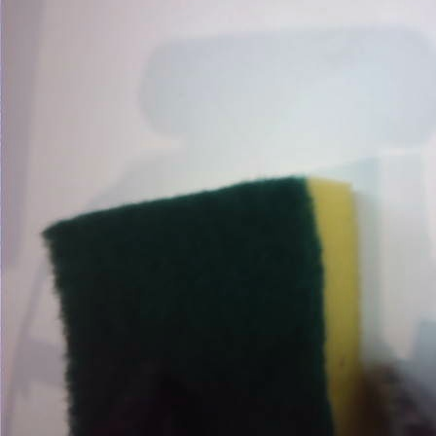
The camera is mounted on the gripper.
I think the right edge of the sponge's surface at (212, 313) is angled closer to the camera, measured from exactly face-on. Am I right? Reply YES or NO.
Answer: YES
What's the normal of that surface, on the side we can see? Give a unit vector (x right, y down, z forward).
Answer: x=-0.55, y=0.03, z=-0.83
